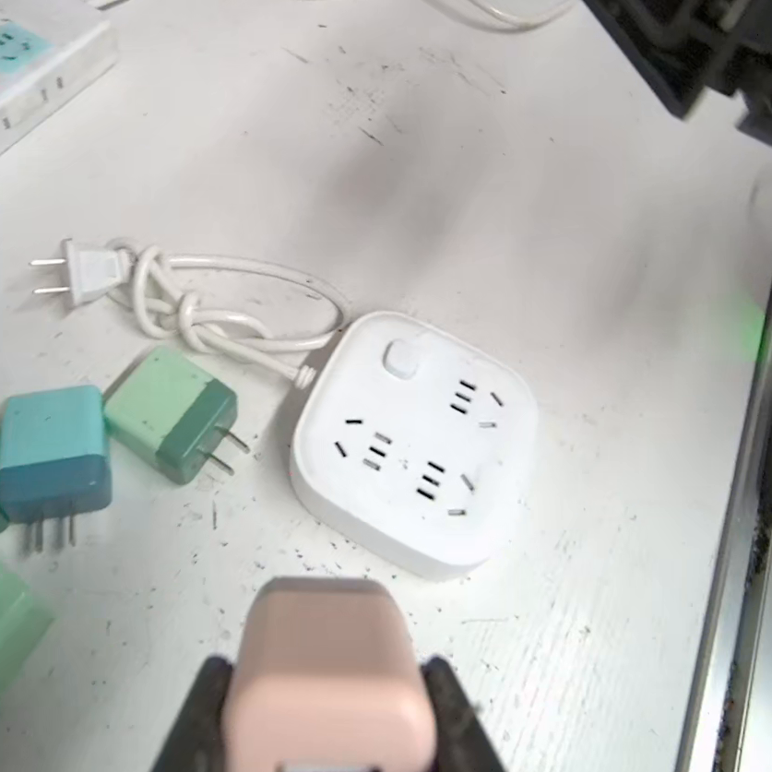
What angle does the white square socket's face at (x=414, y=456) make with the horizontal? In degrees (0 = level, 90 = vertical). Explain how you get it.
Normal (right, down, forward): [0.19, -0.46, -0.87]
Up: [0.20, -0.46, -0.87]
Result: 1°
